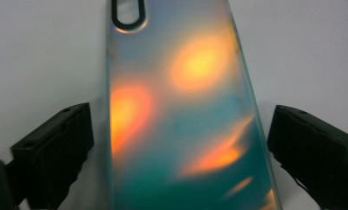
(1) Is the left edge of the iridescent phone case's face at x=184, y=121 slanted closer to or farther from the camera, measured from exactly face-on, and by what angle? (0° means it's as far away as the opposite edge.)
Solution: 6° closer to the camera
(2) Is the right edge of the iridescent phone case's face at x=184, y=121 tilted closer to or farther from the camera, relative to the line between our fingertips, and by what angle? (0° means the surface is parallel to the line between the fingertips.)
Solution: 1° closer to the camera
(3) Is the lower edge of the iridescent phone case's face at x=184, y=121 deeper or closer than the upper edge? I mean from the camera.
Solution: closer
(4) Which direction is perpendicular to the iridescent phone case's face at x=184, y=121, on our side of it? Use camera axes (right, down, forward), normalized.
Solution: x=0.04, y=-0.35, z=-0.93
